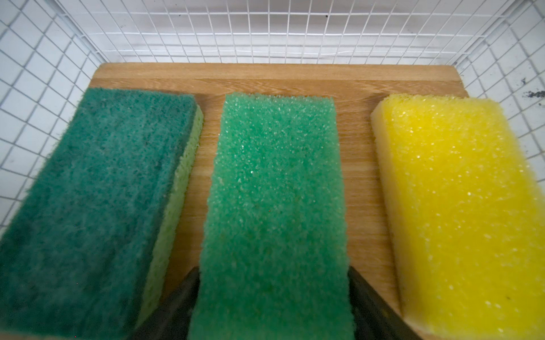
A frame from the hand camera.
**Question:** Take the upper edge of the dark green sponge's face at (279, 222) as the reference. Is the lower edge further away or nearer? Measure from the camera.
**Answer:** nearer

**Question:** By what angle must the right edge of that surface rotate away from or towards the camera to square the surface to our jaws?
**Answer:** 0°

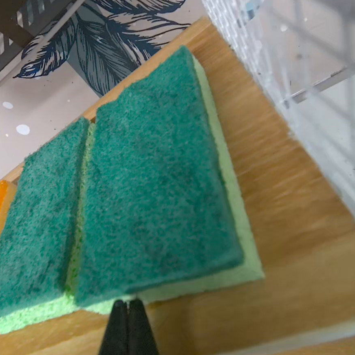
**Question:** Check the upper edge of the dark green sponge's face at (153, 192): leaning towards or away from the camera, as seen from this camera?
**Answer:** away

